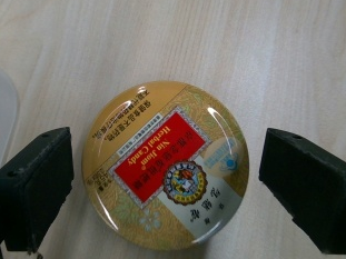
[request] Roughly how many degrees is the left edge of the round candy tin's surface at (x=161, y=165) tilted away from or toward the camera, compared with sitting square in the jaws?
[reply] 0 degrees
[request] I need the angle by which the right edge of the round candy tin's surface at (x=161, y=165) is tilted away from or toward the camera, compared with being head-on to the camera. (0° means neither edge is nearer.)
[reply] Away from the camera by 4 degrees
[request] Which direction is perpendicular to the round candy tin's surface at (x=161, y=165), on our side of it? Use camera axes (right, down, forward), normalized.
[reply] [0.12, -0.13, -0.98]
